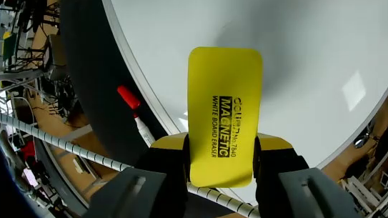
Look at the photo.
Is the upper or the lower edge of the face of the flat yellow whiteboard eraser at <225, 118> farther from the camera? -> lower
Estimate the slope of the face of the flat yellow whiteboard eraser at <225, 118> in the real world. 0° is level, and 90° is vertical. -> 8 degrees
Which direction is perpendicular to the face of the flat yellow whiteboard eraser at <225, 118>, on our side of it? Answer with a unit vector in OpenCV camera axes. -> [-0.15, 0.18, -0.97]
